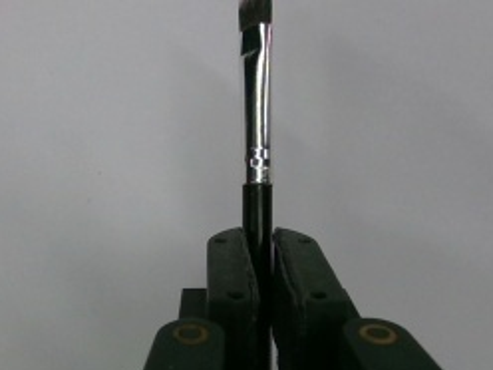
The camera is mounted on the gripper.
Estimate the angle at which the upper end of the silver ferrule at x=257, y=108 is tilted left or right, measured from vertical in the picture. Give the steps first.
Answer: Ends: upper x=256, y=24; lower x=257, y=184
Result: 0 degrees.
